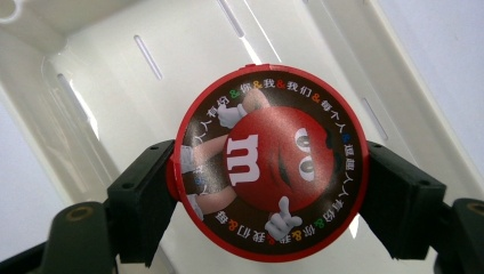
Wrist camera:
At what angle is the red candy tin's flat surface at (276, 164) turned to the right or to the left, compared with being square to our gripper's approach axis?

0°.

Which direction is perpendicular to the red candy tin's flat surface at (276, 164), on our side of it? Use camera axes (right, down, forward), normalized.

(0.01, -0.04, -1.00)

